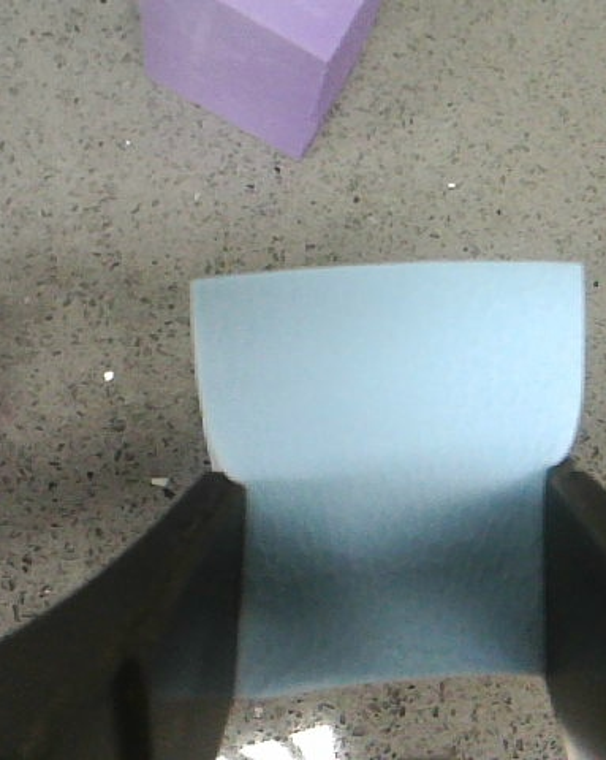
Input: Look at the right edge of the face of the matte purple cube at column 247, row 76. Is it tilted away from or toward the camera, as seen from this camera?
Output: Toward
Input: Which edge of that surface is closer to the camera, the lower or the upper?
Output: The upper edge
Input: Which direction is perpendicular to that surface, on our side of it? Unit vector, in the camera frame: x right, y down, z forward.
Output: (-0.45, 0.86, -0.25)
